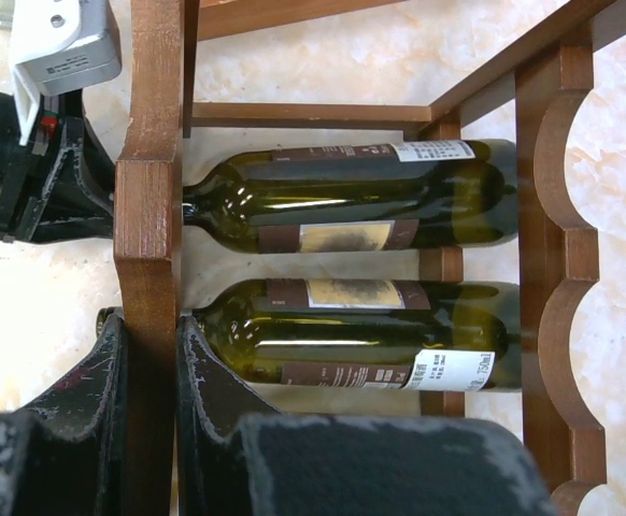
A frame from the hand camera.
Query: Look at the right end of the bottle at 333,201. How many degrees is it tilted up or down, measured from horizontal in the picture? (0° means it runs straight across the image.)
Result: up by 4 degrees
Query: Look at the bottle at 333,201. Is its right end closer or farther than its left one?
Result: farther
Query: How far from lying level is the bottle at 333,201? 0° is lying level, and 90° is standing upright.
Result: 2 degrees
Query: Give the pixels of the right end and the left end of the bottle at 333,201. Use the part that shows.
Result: 517,188 and 183,211
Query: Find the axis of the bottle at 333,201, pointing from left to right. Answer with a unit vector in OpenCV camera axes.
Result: (0.97, -0.06, 0.24)
